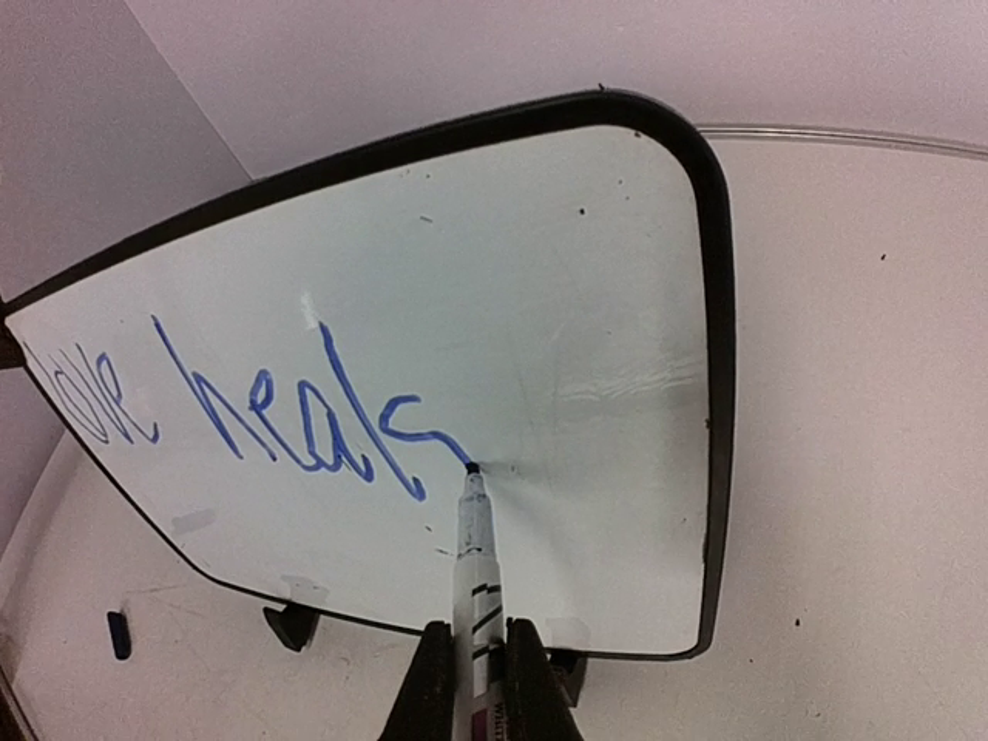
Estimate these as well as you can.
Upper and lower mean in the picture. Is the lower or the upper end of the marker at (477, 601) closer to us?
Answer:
The lower end.
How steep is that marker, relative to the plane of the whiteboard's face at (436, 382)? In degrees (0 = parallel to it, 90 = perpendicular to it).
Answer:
67°.
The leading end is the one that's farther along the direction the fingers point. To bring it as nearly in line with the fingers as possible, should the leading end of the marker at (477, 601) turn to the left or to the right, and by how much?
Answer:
Turn it 2° to the right.
